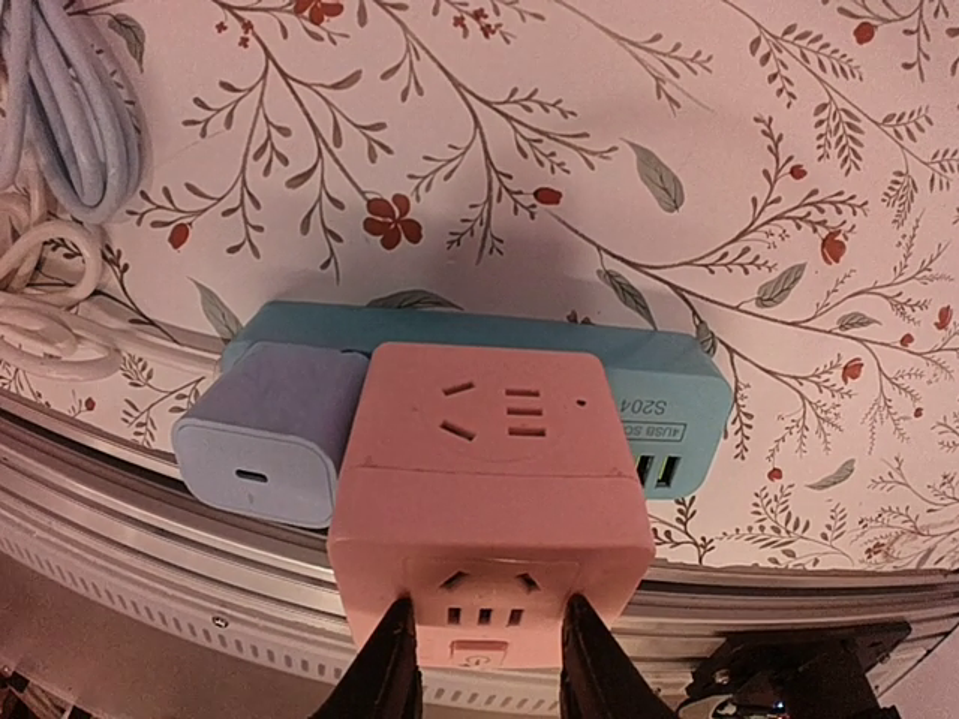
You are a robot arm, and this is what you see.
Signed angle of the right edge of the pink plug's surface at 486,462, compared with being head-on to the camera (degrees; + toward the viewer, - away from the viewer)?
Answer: -7
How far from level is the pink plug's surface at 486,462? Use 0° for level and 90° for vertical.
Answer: 81 degrees
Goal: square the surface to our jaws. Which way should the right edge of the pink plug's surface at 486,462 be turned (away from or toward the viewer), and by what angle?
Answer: turn it toward the viewer by 6 degrees
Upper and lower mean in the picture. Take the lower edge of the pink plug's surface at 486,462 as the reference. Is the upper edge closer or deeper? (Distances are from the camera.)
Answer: deeper
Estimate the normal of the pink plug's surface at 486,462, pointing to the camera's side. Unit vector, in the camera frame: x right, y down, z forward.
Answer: (0.09, -0.81, -0.58)
